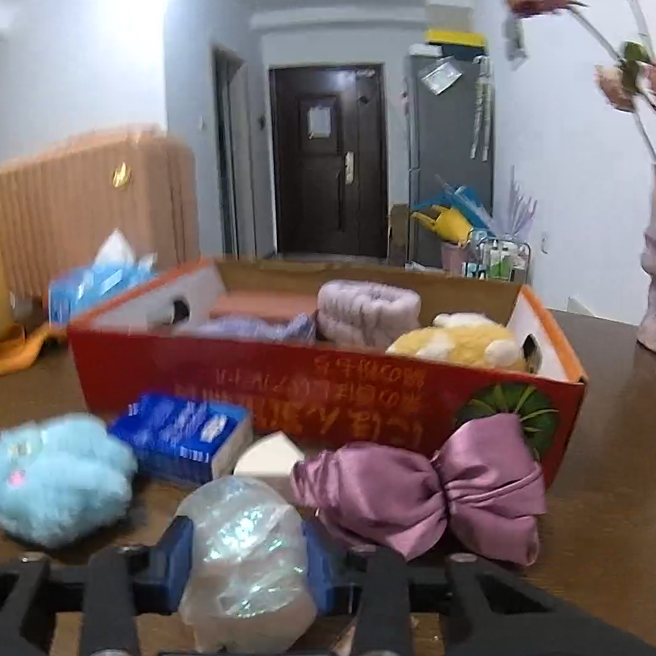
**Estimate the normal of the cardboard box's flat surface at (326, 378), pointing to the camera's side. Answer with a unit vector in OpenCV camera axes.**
(-0.24, 0.35, -0.90)

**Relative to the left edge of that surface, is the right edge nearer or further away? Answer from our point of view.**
nearer

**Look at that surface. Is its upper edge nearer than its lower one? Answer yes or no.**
yes

